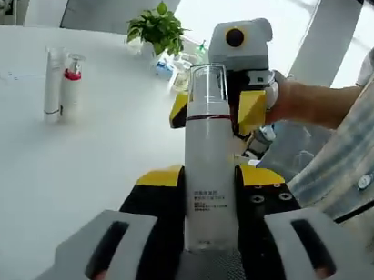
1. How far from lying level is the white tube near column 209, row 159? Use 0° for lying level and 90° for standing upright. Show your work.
Ends: upper column 206, row 65; lower column 212, row 251
Axis, lower to upper (right, down, forward): x=0.00, y=-0.99, z=0.17
Up: x=0.39, y=-0.76, z=-0.52
Result: 42 degrees.
